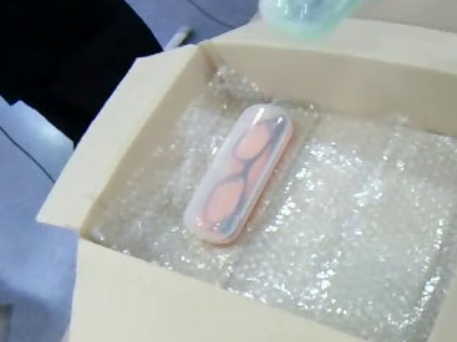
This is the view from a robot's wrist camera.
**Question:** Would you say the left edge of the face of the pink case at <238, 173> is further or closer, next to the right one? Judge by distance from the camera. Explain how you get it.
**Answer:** Normal (right, down, forward): (-0.34, -0.52, -0.78)
Result: further

